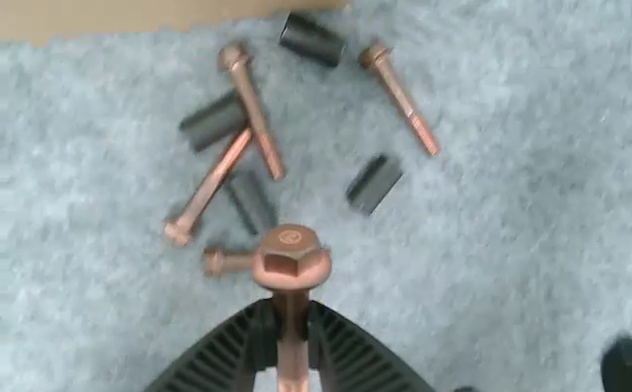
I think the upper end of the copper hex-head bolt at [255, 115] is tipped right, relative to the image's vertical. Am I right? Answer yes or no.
no
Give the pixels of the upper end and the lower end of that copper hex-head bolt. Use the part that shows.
[228, 44] and [280, 179]
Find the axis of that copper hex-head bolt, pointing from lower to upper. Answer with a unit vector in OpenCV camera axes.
x=-0.34, y=-0.92, z=-0.18
